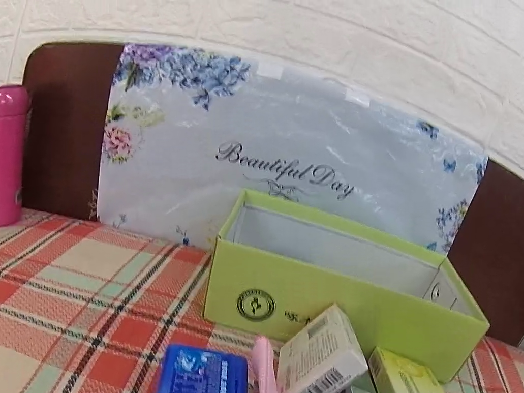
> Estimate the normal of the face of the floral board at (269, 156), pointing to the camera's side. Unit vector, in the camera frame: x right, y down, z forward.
x=-0.09, y=0.24, z=-0.97
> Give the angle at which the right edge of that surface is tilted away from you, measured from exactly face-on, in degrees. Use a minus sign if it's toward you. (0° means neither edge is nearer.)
-5
